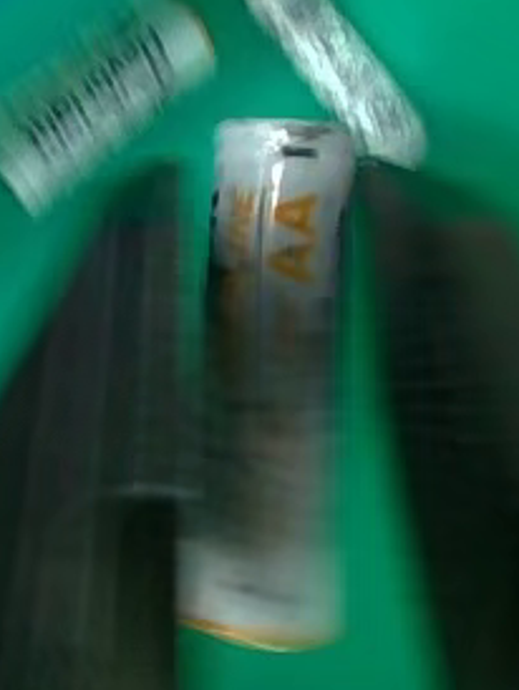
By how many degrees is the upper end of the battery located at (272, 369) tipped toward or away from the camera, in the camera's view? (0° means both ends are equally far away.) toward by 1°
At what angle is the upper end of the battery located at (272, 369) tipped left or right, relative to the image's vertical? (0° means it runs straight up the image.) right by 1°
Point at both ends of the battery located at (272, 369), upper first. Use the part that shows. (277, 120) and (267, 650)
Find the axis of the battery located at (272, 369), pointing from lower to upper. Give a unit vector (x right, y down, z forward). x=0.04, y=-1.00, z=0.00
